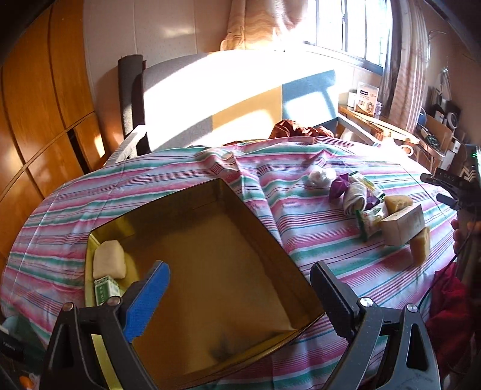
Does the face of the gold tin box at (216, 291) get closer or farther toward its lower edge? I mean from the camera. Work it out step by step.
Normal (right, down, forward): x=-0.03, y=-0.75, z=-0.66
Result: closer
